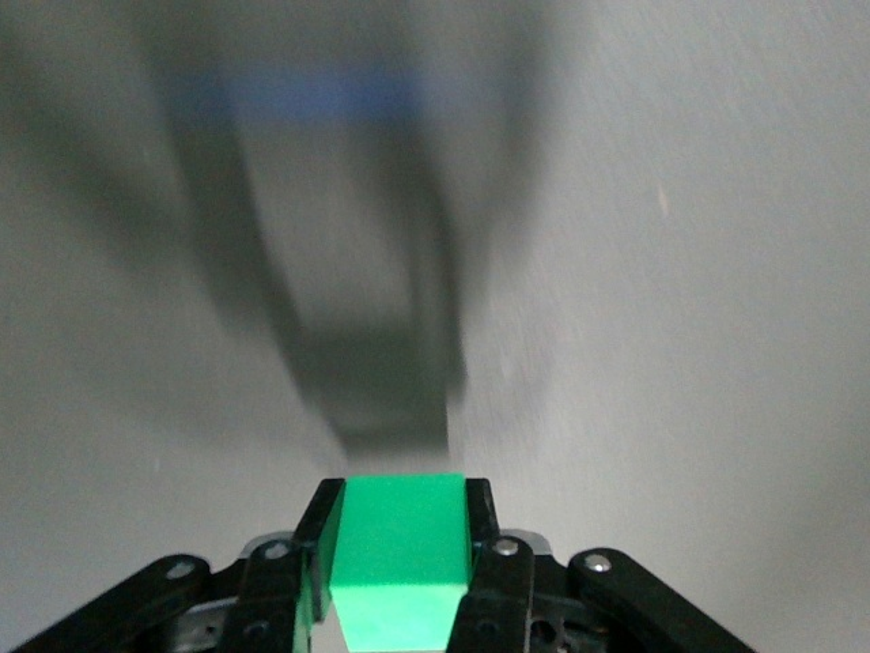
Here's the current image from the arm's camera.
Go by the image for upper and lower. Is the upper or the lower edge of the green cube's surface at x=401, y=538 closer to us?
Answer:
lower
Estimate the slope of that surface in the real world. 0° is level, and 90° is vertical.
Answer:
87 degrees
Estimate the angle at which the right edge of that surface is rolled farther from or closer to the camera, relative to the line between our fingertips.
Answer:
2 degrees farther
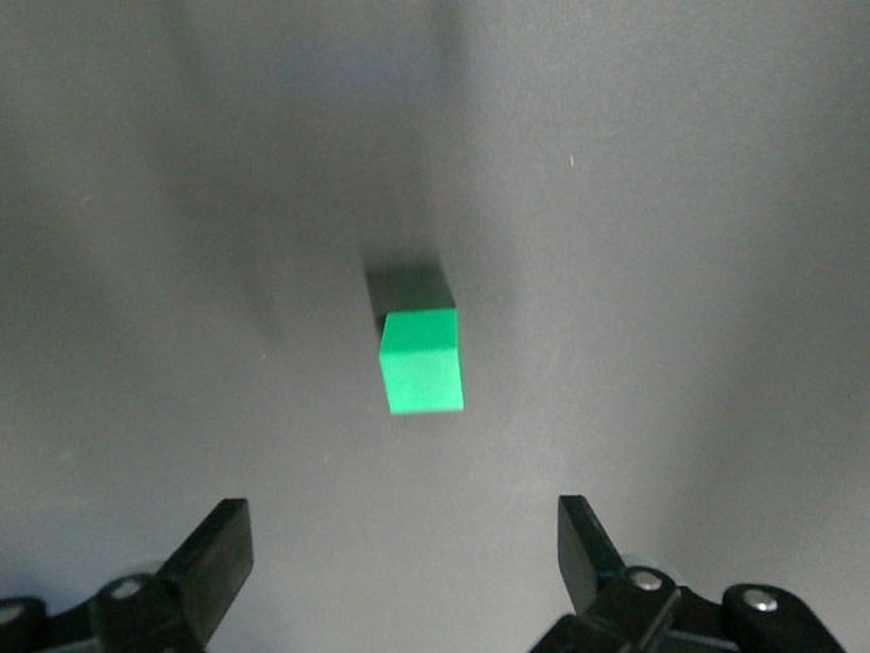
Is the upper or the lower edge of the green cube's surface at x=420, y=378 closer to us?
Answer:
upper
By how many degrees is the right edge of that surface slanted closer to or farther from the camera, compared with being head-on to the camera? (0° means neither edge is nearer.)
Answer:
5 degrees closer
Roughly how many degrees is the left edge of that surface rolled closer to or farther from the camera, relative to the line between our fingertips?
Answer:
3 degrees farther
